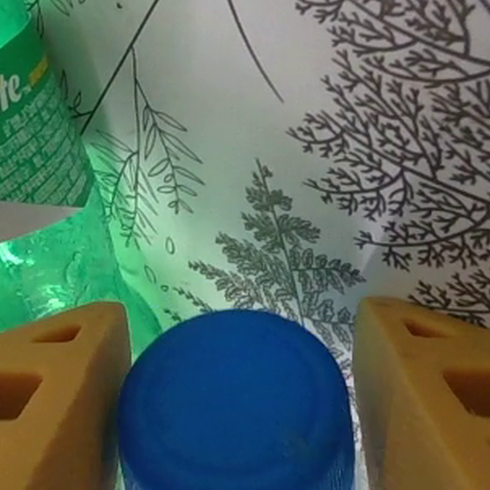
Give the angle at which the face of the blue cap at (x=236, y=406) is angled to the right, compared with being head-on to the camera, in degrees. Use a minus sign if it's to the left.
-3
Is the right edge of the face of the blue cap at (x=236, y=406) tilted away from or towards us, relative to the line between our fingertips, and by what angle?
2 degrees towards us
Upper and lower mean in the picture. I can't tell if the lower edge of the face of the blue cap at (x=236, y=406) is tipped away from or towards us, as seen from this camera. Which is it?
Towards us
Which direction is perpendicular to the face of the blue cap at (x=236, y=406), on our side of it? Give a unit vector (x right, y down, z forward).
(-0.04, -0.69, -0.72)
